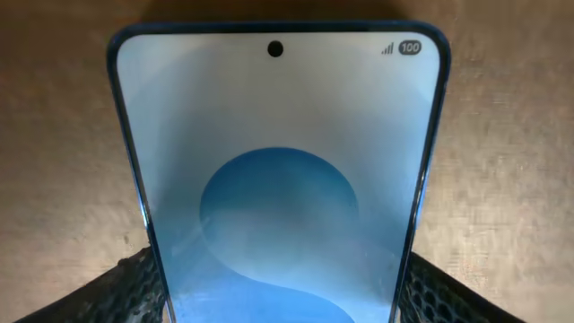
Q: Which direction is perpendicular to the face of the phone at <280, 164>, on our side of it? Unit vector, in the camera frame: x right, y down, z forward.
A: (-0.02, 0.41, -0.91)
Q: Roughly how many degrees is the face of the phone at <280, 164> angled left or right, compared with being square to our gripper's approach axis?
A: 1° left.
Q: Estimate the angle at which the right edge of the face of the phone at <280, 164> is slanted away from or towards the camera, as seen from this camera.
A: 2° towards.
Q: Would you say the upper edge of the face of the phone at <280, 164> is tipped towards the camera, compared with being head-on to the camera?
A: Yes.
